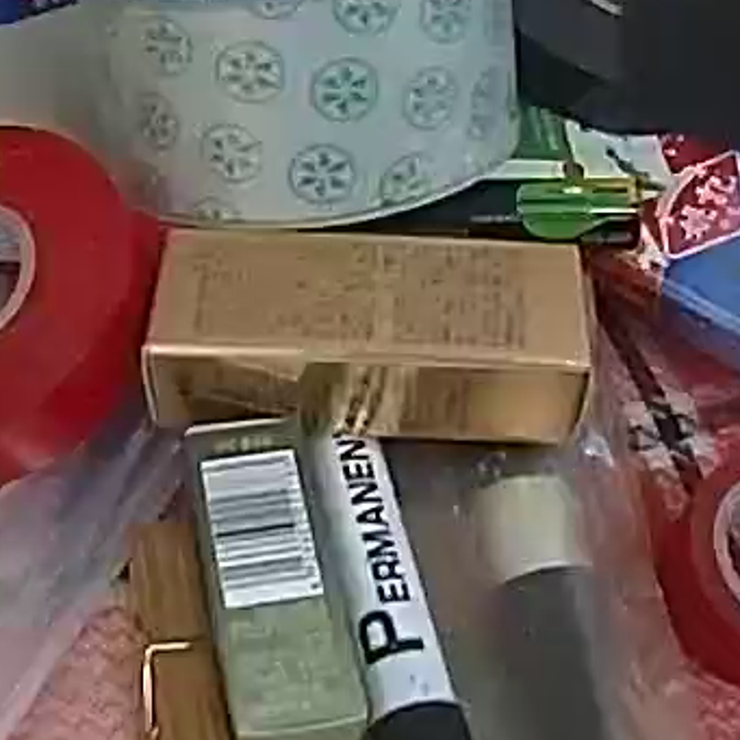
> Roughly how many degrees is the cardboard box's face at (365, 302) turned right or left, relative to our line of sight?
right by 9 degrees
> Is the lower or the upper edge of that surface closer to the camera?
lower
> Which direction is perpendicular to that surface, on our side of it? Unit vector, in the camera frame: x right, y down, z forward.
[0.14, -0.51, -0.85]
